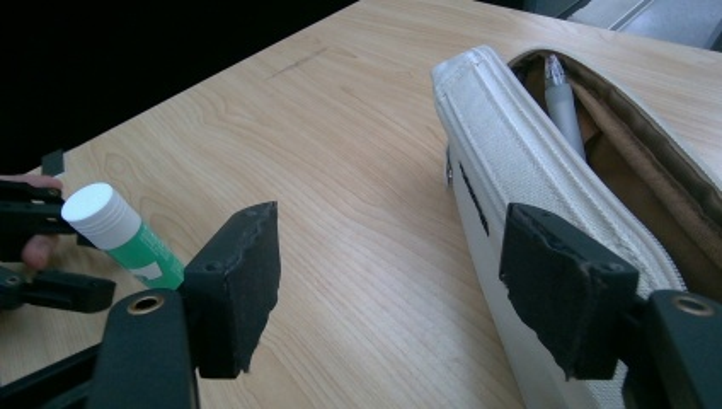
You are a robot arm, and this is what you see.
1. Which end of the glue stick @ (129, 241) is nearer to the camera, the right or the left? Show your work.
Ends: left (75, 192); right (178, 285)
Axis, right to left (right, down, forward): x=-0.18, y=-0.65, z=-0.74
Result: Left.
